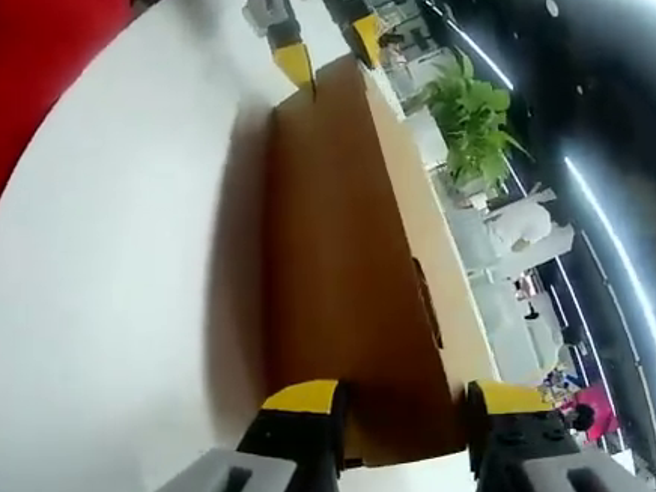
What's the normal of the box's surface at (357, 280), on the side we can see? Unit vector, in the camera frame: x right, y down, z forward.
x=-0.62, y=-0.38, z=-0.69
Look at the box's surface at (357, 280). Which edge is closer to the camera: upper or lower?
lower
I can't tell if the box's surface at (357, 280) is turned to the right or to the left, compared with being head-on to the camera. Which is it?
left
